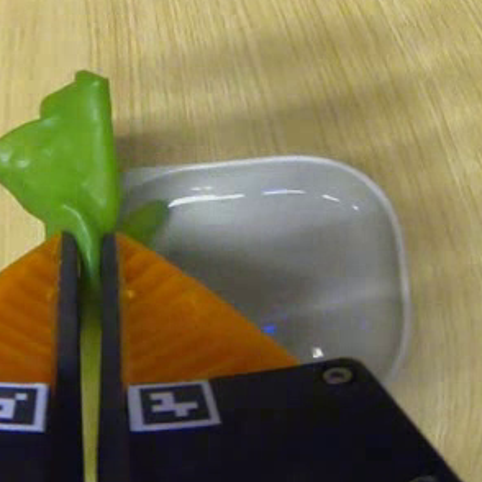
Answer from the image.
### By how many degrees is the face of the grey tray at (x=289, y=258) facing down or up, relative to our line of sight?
Up by 7 deg

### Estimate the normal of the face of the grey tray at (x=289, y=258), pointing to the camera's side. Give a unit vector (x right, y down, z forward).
(-0.06, -0.17, -0.98)

